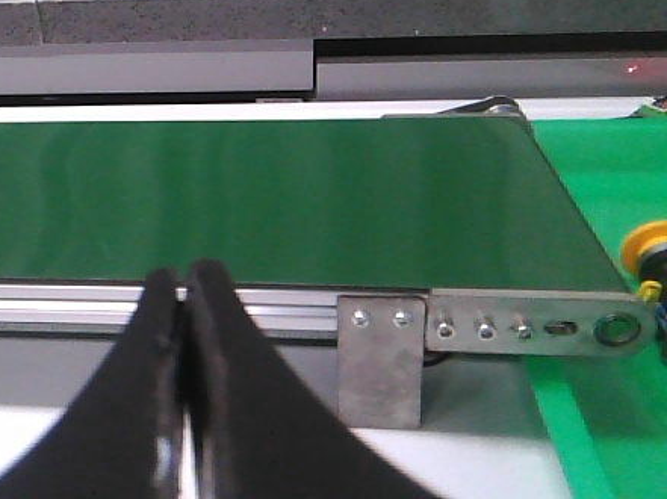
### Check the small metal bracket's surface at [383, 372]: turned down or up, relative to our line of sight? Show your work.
Normal (right, down, forward): x=0.05, y=0.59, z=-0.80
Result: down

